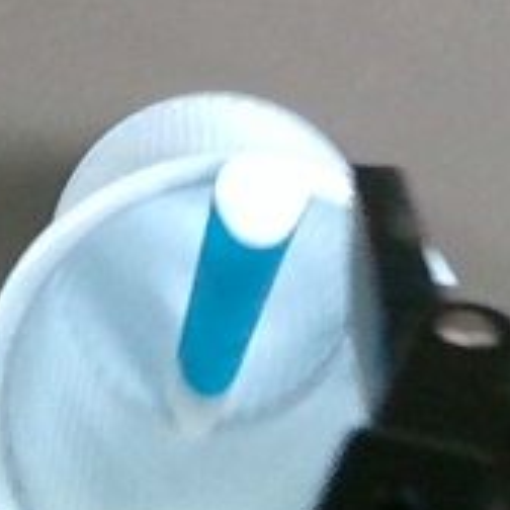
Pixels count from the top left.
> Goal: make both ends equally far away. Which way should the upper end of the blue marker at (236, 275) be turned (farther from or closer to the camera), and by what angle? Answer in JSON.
{"turn": "farther", "degrees": 69}
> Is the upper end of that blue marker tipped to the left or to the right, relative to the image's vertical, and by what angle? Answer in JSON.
{"direction": "right", "degrees": 17}
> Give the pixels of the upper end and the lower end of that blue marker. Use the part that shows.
(269, 162) and (200, 395)
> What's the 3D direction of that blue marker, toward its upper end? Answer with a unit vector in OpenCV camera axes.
x=0.13, y=-0.38, z=-0.92
